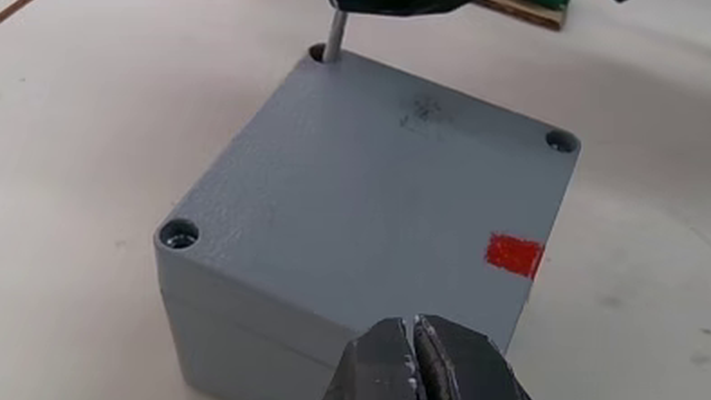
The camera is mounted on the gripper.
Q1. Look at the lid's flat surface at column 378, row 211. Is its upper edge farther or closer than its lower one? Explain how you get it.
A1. Normal (right, down, forward): x=0.12, y=-0.67, z=-0.74
Result: Farther

